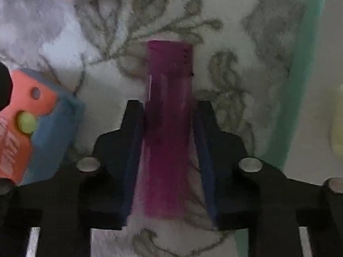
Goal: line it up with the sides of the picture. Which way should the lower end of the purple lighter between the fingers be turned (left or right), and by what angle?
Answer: Turn it right by 2°
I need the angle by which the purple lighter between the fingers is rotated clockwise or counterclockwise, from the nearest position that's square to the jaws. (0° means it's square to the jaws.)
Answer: Clockwise by 2°
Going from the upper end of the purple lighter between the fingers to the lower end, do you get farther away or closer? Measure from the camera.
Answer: Farther away
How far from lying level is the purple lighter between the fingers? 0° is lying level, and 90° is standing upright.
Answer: 1°
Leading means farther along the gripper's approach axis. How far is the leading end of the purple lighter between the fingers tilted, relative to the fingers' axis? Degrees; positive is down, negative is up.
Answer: -67
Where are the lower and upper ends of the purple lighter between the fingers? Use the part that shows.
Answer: (162,218) and (170,40)
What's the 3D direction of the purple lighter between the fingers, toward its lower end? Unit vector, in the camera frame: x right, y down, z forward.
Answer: (-0.04, 0.98, 0.19)
